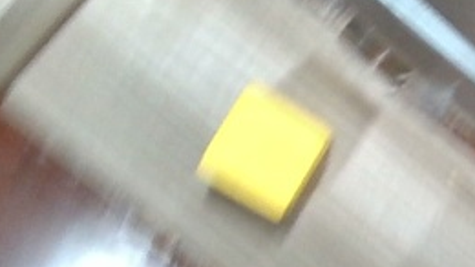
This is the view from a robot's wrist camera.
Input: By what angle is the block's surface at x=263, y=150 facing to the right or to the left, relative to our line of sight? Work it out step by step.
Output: Normal (right, down, forward): (-0.15, -0.06, -0.99)
Result: To the left by 7°.
